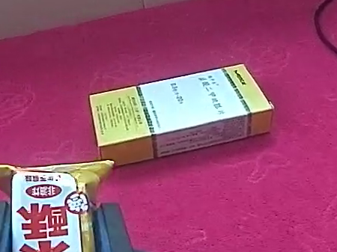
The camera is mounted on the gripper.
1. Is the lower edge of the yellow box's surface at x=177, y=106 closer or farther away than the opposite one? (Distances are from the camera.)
Closer.
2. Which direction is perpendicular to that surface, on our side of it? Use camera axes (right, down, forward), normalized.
(-0.07, -0.75, -0.66)
